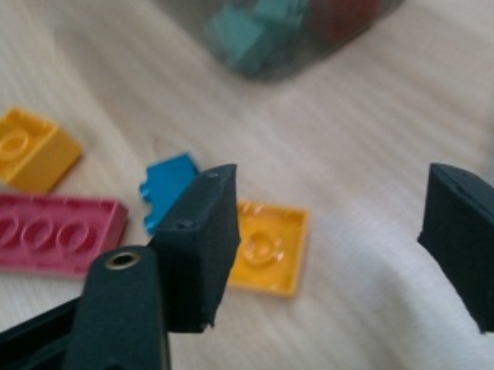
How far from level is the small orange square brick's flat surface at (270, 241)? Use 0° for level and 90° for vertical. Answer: 6°
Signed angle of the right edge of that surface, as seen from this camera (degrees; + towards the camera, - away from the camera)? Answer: 10
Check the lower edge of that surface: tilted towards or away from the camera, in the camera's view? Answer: Towards the camera
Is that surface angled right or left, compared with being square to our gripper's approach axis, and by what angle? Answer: 7° left
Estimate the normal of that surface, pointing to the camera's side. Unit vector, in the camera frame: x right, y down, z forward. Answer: [-0.22, -0.37, -0.90]
